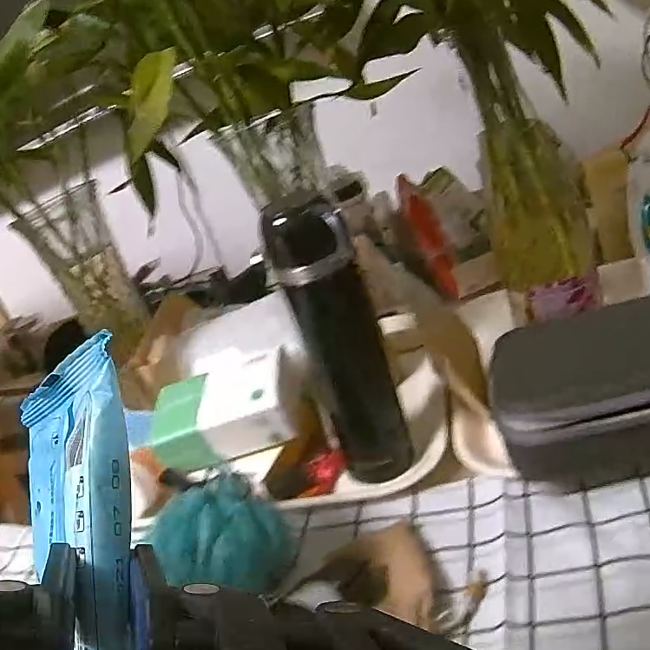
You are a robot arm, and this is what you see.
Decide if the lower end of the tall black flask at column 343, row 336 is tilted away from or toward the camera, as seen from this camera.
Away.
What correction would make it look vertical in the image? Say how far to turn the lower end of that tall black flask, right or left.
Turn it 18° left.
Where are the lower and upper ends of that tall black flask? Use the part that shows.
column 384, row 482 and column 292, row 194
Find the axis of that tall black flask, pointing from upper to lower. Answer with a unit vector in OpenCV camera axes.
x=0.29, y=0.86, z=0.43
